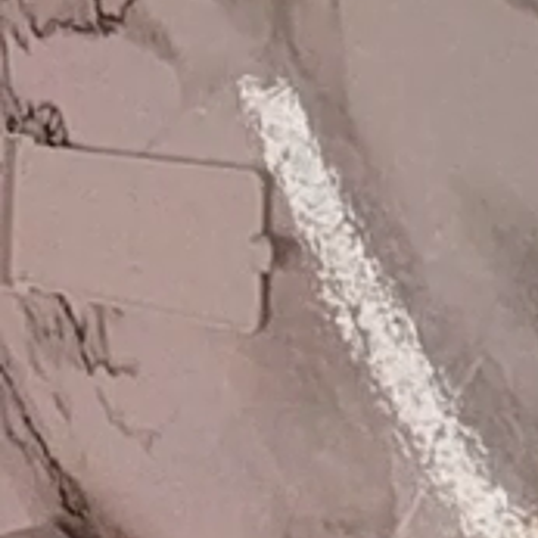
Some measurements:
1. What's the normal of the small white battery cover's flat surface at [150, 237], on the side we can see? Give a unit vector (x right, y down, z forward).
x=-0.62, y=0.07, z=-0.78
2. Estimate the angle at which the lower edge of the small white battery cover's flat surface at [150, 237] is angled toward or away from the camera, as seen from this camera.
3° away
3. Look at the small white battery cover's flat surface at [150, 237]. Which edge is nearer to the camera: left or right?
right
